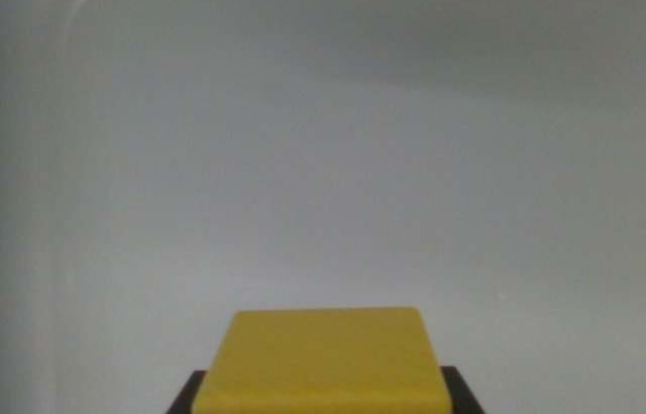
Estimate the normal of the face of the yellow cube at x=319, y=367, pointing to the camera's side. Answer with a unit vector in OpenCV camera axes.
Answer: x=-0.02, y=-0.96, z=-0.27
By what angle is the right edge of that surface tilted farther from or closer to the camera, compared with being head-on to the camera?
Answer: Closer to the camera by 2 degrees.
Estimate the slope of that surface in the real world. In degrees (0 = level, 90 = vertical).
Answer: 85 degrees.
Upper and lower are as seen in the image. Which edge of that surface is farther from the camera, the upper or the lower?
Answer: The upper edge.
